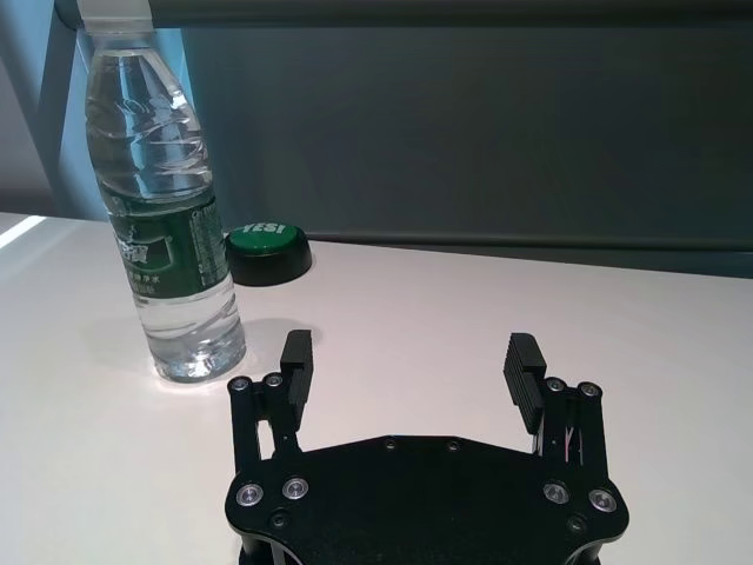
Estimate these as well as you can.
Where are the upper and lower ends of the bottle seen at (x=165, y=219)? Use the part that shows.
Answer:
(x=119, y=33) and (x=205, y=379)
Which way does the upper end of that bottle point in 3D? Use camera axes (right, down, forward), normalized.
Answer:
[-0.03, -0.89, -0.45]
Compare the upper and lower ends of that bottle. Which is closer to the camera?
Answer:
upper
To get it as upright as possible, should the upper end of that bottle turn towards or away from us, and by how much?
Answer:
turn it 4° towards us
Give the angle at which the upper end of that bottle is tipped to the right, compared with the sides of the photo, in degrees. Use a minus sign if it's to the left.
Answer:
-14
